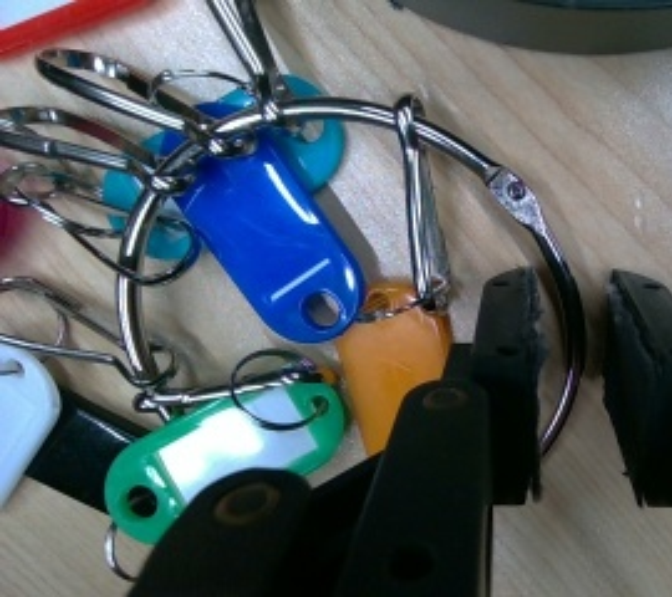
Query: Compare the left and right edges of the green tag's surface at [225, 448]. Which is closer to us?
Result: right
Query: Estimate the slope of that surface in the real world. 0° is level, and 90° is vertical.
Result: 6°
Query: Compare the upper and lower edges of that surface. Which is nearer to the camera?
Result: upper
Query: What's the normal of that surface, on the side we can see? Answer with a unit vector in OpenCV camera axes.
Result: x=-0.29, y=0.13, z=-0.95
